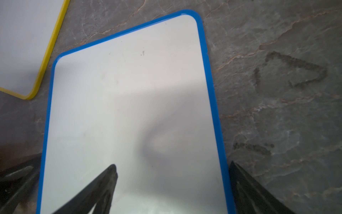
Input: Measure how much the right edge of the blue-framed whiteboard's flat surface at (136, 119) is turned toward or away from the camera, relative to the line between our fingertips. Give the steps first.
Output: Normal (right, down, forward): [-0.28, -0.16, -0.95]
Line between the fingertips: [1.00, 0.01, -0.01]
Result: 16° toward.
